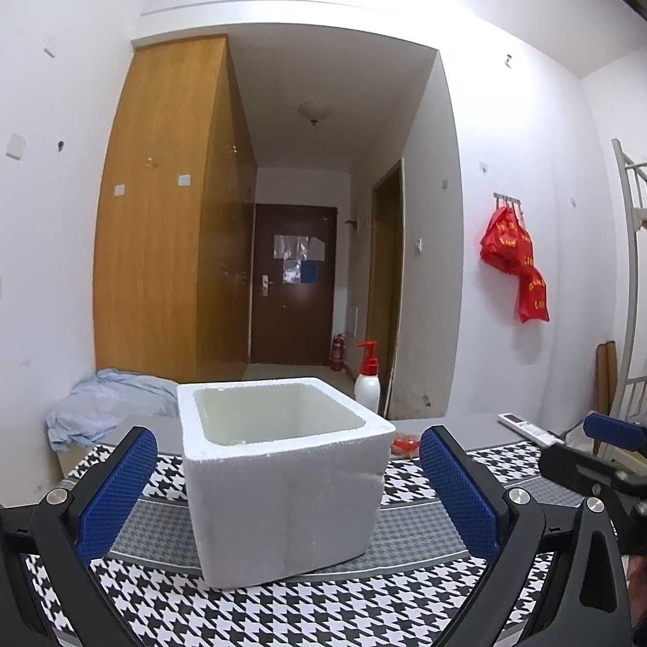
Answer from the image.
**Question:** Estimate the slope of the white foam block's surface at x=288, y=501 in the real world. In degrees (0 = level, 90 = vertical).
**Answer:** 89°.

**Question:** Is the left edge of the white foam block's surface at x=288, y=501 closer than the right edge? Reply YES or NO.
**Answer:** YES

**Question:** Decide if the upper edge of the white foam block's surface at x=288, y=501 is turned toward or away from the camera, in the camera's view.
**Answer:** Toward.

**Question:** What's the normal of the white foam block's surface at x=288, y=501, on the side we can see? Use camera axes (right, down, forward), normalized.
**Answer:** x=0.48, y=0.12, z=-0.87

